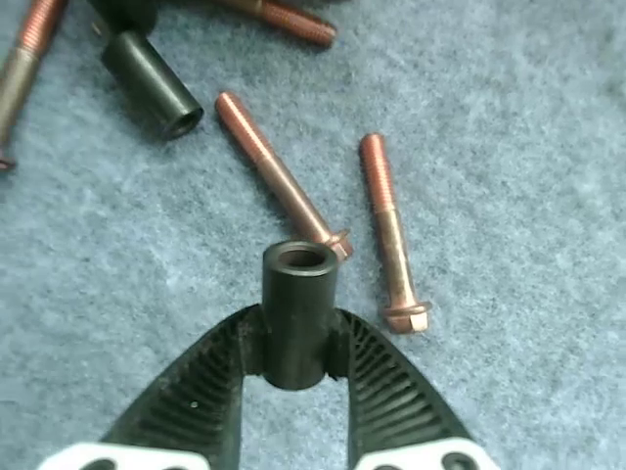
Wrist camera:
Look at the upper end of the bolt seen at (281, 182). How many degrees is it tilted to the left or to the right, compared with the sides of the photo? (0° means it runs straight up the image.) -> 35 degrees to the left
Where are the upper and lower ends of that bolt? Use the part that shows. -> (219, 95) and (339, 263)
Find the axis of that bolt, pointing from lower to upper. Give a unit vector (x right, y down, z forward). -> x=-0.58, y=-0.81, z=0.05
